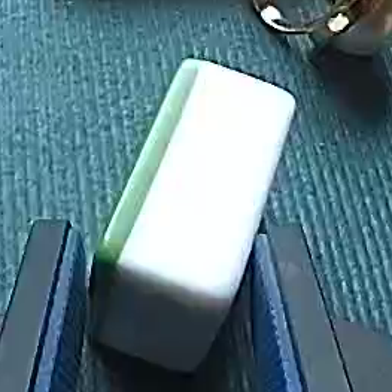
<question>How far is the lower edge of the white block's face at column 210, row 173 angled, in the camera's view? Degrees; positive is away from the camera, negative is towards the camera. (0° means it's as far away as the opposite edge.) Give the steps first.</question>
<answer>Normal (right, down, forward): (0.19, -0.48, -0.85)
Result: -31</answer>
